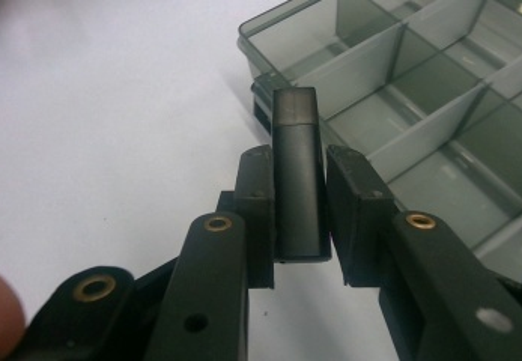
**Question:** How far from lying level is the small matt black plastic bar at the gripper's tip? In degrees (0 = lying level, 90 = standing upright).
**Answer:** 4°

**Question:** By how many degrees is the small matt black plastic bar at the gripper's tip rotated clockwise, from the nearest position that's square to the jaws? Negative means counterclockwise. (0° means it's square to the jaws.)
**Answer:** -2

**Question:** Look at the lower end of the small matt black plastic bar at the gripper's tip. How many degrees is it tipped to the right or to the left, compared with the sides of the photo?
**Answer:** 3° right

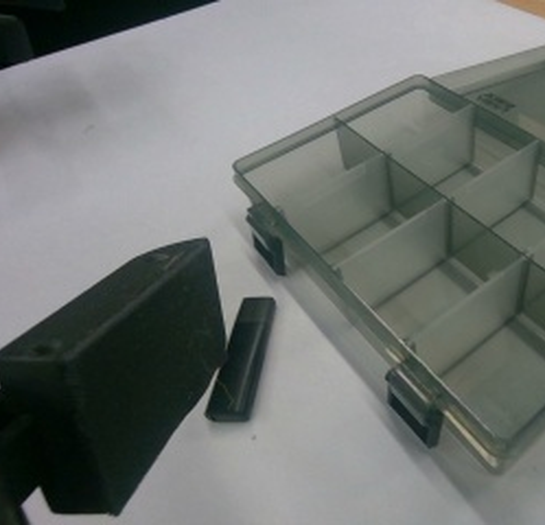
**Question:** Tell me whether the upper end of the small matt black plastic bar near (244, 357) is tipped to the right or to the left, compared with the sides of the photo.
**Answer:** right

